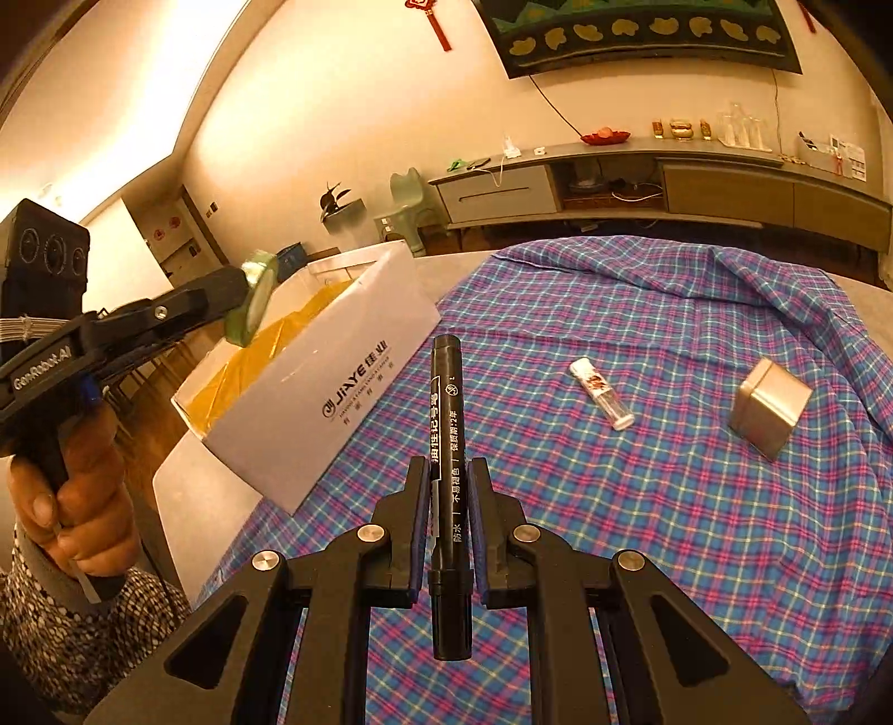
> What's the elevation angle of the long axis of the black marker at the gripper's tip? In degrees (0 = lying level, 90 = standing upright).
14°.
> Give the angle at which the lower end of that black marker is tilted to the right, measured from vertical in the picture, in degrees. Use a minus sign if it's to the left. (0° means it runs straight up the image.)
1
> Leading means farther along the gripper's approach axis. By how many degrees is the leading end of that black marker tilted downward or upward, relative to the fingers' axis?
Up by 41°.
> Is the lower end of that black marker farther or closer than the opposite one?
Closer.
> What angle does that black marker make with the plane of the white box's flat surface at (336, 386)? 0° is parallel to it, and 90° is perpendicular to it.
26°.
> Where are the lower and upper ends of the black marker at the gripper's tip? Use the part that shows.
(453, 660) and (444, 334)
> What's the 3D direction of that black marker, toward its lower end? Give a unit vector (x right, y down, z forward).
x=0.02, y=0.80, z=-0.59
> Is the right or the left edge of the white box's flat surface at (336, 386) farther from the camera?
Right.
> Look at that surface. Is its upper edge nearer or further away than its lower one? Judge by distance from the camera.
Nearer.
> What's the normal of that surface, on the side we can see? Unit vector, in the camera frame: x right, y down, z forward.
x=0.81, y=0.10, z=-0.58
